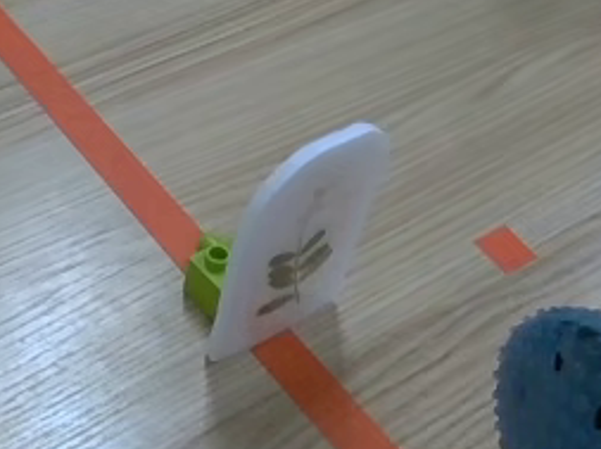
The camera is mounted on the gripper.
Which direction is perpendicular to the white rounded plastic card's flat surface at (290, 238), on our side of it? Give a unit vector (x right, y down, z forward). (0.64, 0.63, -0.44)
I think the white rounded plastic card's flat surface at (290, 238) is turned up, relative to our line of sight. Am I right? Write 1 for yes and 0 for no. 0
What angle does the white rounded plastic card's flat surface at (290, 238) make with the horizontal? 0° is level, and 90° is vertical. 87 degrees.
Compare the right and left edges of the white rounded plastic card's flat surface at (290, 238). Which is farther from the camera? The right edge.
